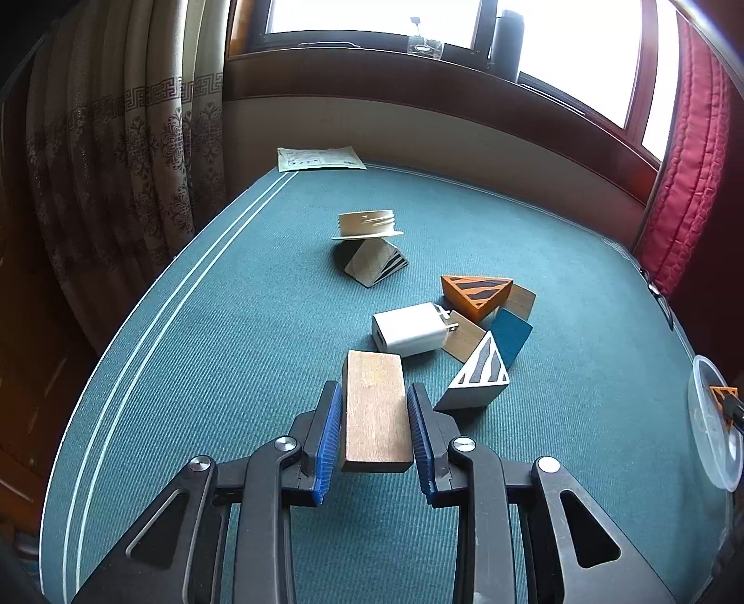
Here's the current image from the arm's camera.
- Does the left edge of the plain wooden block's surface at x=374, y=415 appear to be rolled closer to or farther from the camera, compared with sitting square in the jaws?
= closer
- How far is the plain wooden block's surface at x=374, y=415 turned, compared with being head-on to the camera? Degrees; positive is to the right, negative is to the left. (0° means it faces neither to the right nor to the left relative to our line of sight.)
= 15
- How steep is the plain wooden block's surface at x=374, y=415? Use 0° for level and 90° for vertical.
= 11°
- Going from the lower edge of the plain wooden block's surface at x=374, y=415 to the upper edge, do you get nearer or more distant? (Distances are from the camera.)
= more distant
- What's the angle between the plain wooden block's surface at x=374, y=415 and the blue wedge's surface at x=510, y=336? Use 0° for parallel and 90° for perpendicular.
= 54°
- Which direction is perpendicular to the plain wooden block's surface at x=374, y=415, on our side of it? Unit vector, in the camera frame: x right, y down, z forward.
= [0.21, -0.81, -0.55]
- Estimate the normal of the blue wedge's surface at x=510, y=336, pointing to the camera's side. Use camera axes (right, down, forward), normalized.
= [-0.33, -0.19, -0.92]
